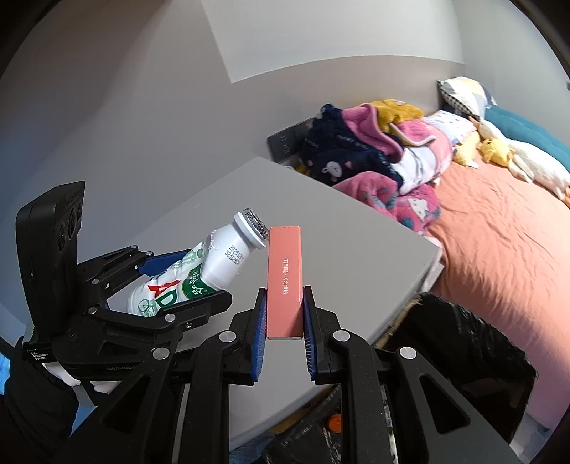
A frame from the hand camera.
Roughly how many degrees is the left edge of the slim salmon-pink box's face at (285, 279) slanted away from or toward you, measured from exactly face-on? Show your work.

Normal (right, down, forward): x=-0.04, y=-0.54, z=-0.84
Result: 2° away from me

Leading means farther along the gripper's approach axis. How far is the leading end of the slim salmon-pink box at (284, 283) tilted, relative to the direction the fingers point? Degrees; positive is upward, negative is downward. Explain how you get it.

Ends: upper (285, 226); lower (283, 340)
Axis, lower to upper (right, down, forward): x=0.01, y=-0.84, z=0.54
Fingers: x=0.00, y=-0.22, z=0.98
Result: 44

